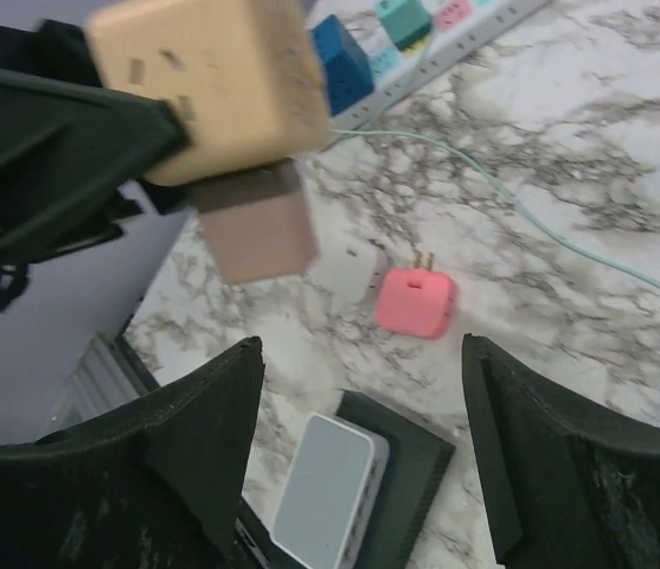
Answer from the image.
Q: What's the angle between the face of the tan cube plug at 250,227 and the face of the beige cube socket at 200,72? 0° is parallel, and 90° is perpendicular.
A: 5 degrees
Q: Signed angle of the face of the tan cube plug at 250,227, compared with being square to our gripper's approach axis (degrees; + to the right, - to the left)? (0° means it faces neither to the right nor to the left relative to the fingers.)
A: -10
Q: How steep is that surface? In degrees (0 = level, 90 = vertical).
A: 47 degrees
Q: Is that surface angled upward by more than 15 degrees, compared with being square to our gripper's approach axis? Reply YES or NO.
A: YES
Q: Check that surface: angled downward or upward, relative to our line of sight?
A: down
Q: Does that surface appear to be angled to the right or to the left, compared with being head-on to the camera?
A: left
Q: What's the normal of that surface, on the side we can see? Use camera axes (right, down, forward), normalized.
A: x=-0.26, y=0.40, z=-0.88
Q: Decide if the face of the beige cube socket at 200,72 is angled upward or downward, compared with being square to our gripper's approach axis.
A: up
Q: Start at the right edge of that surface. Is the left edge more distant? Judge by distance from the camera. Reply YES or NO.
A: YES
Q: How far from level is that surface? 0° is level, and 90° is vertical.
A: 44 degrees
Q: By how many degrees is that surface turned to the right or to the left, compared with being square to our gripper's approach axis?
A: 9 degrees left
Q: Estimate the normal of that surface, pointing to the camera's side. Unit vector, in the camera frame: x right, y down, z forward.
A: x=-0.25, y=0.33, z=-0.91
